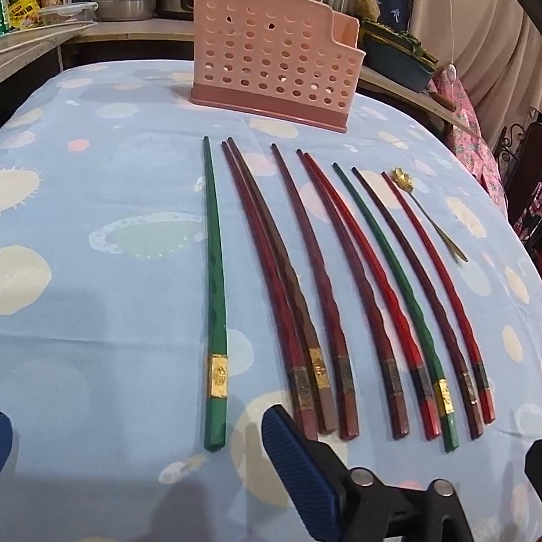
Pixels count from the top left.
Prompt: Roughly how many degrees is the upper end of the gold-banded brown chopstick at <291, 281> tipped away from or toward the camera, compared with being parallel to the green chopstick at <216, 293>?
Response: toward by 4 deg

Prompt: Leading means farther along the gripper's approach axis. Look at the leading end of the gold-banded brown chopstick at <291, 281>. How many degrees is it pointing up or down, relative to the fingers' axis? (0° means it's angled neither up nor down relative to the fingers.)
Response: up by 41 deg

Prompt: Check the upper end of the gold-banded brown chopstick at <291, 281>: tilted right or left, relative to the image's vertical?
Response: left

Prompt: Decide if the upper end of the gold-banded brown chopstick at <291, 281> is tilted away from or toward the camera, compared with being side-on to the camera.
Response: away

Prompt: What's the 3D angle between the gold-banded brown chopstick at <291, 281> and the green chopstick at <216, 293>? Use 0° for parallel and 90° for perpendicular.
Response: 7 deg

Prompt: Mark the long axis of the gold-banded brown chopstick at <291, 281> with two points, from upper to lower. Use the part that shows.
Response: <228, 138> and <330, 432>

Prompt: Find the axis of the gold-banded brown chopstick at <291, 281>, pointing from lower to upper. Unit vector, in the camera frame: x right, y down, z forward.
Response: (-0.25, -0.75, 0.61)

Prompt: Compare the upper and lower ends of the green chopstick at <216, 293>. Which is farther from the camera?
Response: upper

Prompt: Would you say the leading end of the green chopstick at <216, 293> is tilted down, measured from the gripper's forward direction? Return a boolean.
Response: false

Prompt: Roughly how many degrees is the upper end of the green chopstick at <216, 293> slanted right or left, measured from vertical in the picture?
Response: left by 2 deg

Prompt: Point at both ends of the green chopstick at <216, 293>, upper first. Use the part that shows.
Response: <205, 136> and <213, 451>

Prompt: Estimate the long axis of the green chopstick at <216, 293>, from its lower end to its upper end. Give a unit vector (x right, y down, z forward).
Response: (-0.13, -0.74, 0.66)

